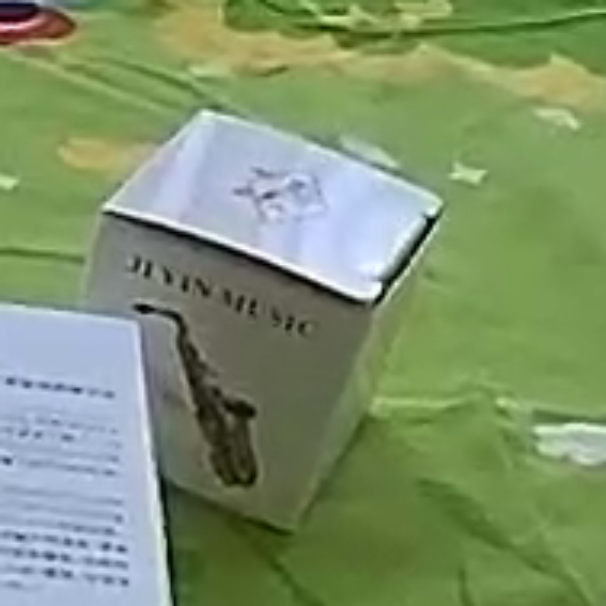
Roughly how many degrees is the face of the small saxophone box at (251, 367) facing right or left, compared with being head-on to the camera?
18° left.
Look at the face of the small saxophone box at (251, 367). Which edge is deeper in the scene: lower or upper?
Lower.
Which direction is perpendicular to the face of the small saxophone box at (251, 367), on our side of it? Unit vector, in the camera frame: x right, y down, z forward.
x=-0.26, y=0.43, z=-0.86
